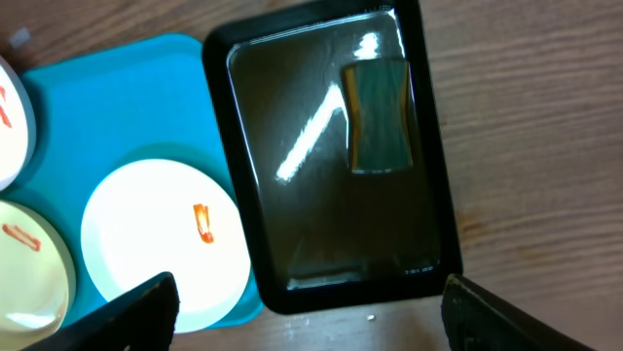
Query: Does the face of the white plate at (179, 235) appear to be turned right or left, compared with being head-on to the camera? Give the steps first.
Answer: Normal (right, down, forward): [-0.10, 0.15, -0.98]
Result: Left
